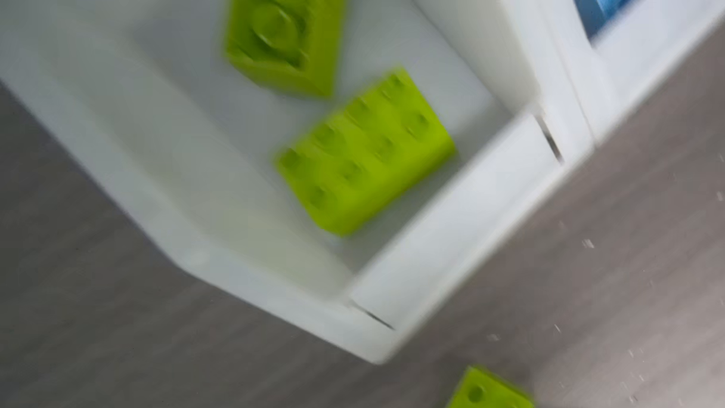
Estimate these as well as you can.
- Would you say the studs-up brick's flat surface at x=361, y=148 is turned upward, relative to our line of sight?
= yes
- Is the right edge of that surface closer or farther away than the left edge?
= closer
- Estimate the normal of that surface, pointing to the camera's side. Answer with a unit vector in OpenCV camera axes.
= [-0.32, -0.19, -0.93]
